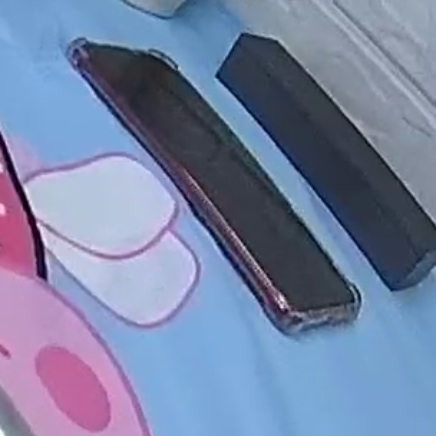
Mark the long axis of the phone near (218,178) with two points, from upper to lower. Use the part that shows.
(91,29) and (332,337)
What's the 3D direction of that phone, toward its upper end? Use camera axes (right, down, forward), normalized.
[-0.59, -0.73, 0.35]
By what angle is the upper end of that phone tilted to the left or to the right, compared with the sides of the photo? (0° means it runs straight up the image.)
Left by 38 deg.
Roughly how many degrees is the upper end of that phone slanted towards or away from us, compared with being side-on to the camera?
Away by 23 deg.
